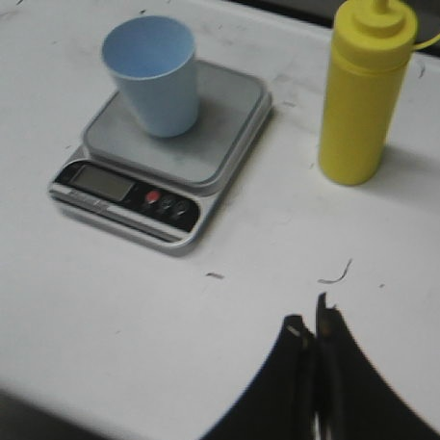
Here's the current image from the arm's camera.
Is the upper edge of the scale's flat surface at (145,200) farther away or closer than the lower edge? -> Farther away.
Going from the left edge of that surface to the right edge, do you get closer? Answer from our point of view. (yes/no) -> Yes.
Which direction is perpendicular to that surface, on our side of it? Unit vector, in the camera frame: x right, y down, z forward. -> [-0.16, -0.42, -0.89]
